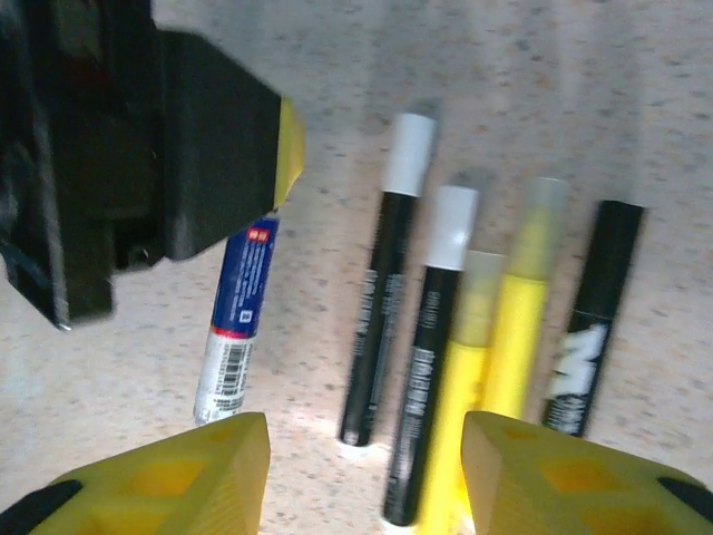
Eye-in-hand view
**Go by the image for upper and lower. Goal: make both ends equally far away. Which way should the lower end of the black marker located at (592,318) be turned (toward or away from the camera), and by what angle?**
turn it 4 degrees toward the camera

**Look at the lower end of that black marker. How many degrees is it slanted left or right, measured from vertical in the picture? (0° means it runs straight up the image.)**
15 degrees left

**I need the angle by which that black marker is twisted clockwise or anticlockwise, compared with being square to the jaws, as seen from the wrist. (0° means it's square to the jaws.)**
14 degrees clockwise

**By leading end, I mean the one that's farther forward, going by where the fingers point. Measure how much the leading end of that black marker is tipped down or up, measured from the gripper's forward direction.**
69 degrees up

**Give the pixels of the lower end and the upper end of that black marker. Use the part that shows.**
(561,432) and (623,202)

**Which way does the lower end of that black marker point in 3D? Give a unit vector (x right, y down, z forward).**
x=-0.22, y=0.97, z=0.07

